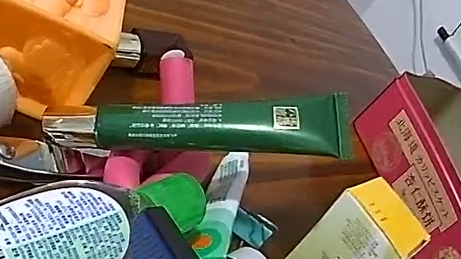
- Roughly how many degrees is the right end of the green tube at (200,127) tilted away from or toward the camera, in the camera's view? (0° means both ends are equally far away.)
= 4° toward the camera.
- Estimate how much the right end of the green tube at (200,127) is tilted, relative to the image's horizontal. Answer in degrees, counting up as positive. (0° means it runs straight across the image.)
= 0
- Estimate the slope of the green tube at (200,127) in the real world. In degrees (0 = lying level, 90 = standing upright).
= 36°.
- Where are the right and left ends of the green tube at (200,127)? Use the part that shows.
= (354,125) and (43,126)
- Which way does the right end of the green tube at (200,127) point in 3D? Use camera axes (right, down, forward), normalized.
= x=1.00, y=0.00, z=-0.01
